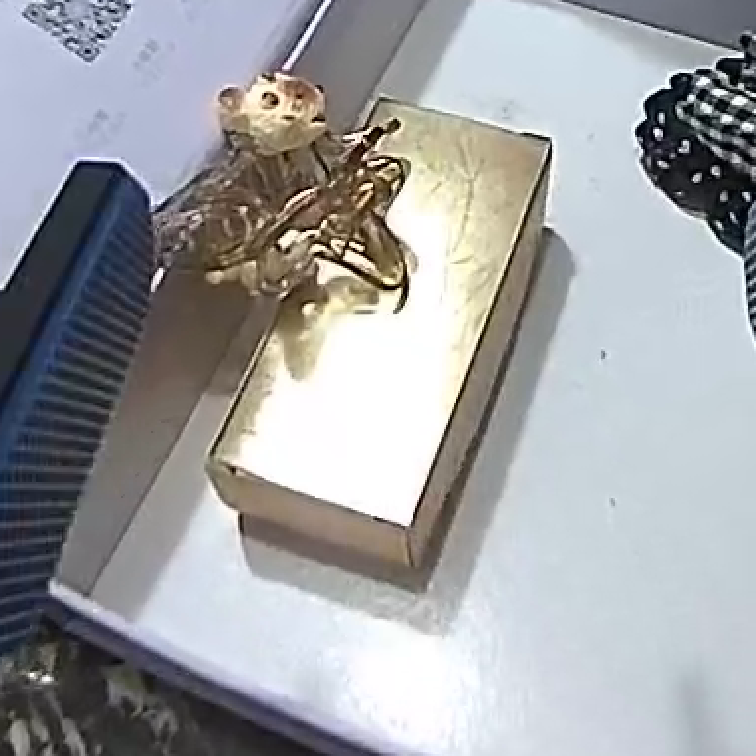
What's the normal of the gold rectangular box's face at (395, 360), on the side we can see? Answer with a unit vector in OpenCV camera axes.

x=-0.03, y=-0.38, z=-0.93

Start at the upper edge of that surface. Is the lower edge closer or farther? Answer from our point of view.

Closer

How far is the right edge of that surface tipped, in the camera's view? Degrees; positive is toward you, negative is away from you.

1

